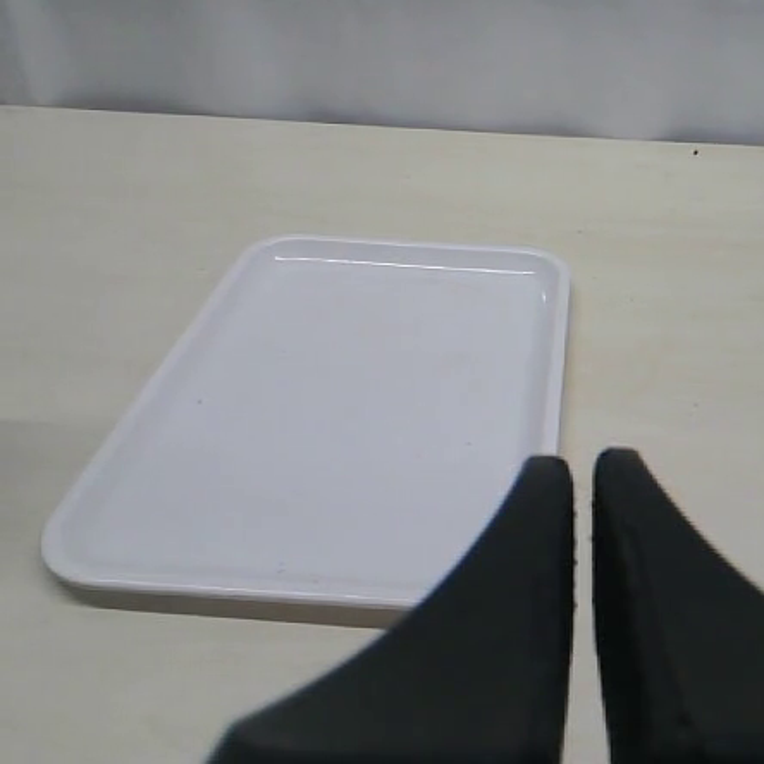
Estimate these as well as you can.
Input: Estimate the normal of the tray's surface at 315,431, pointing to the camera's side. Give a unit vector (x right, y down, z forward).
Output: x=-0.08, y=-0.77, z=-0.64
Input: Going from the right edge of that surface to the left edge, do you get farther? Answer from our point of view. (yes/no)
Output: Yes
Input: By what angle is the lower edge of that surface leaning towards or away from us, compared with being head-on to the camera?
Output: 47 degrees towards
